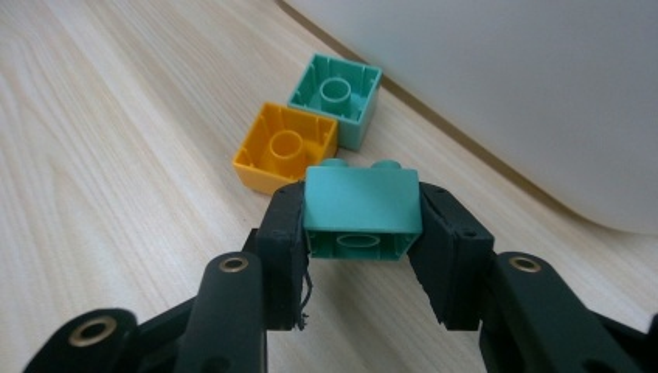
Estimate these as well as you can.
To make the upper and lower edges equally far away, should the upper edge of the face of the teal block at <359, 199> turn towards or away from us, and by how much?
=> Turn it 25° towards us.
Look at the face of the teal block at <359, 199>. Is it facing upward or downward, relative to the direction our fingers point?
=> Upward.
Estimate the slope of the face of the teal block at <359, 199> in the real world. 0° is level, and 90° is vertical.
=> 3°.
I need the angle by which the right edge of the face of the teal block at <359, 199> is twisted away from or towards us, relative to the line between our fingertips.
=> 0°.
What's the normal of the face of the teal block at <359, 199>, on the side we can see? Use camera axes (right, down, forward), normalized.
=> (0.01, -0.46, -0.89)
